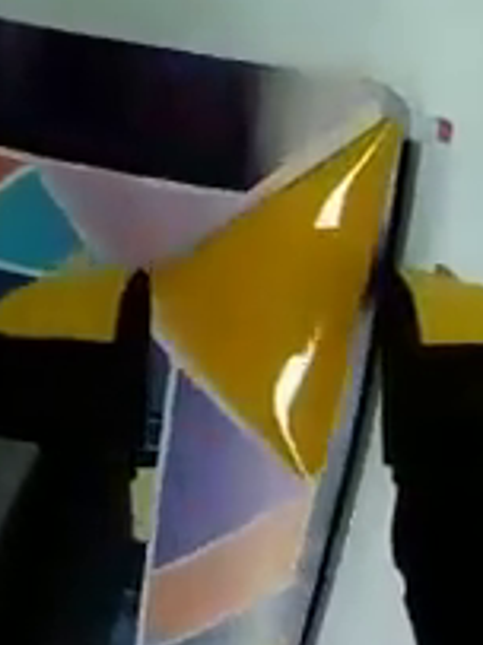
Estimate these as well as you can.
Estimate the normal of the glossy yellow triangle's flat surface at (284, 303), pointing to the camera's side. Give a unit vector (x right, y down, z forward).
(0.02, 0.29, -0.96)

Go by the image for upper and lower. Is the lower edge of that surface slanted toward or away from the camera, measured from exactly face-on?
away

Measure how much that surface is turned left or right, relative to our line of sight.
5° right

